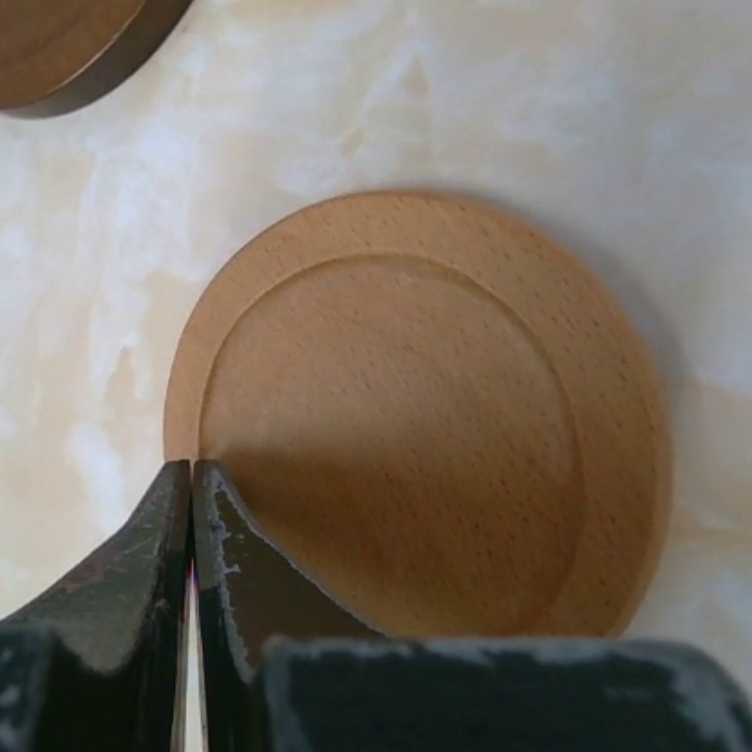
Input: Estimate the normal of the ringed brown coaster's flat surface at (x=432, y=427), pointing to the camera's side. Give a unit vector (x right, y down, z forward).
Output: (-0.45, 0.07, -0.89)
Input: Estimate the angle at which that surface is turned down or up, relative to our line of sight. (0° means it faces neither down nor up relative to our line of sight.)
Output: down by 8°
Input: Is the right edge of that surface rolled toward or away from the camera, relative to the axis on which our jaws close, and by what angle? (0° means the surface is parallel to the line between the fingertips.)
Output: toward the camera by 39°
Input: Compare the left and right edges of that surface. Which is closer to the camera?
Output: the right edge
